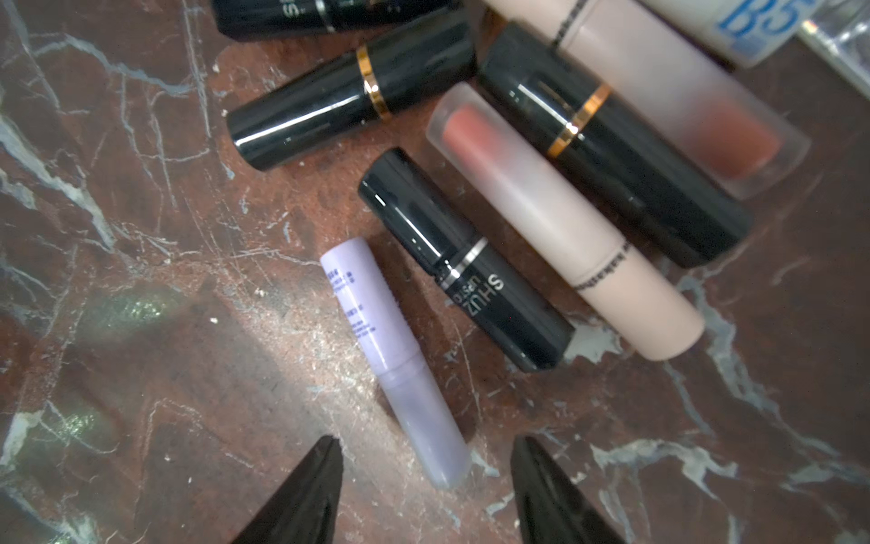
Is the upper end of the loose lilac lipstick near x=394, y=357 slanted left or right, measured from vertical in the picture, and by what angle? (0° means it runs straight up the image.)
left by 27 deg
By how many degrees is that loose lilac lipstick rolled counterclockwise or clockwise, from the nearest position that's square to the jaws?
counterclockwise by 30 deg
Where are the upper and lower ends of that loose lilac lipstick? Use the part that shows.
x=337, y=245 and x=458, y=484
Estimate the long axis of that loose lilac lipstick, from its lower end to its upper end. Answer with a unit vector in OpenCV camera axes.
(-0.47, -0.88, -0.06)
